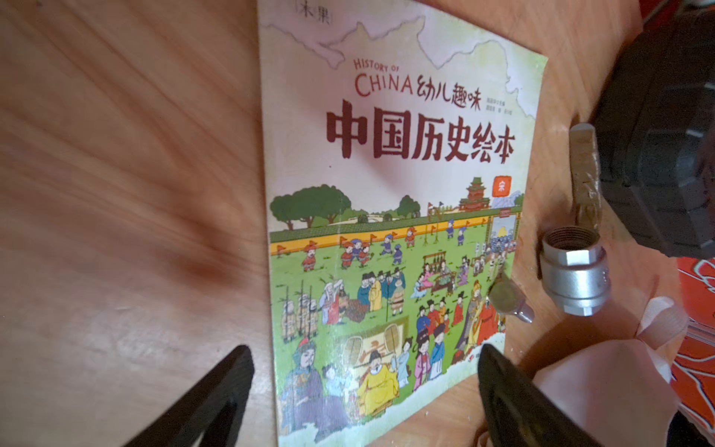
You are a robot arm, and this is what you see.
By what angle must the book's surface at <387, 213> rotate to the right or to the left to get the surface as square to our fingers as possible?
Turn it left by 28°
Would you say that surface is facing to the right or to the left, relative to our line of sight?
Right
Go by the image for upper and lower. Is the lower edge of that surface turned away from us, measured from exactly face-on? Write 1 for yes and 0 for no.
1
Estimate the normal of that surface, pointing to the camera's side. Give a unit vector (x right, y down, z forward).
[0.45, 0.21, -0.87]
